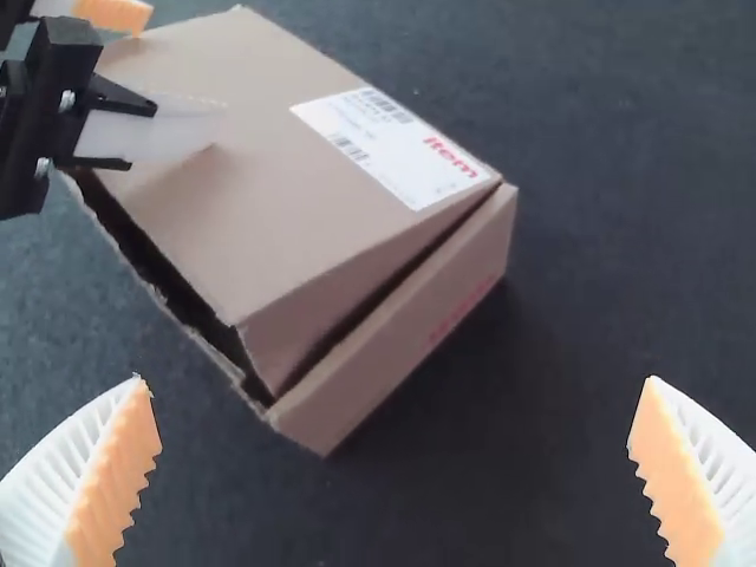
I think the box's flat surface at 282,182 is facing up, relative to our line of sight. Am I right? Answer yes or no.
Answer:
yes
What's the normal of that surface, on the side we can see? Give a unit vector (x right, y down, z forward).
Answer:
(0.11, -0.63, -0.77)
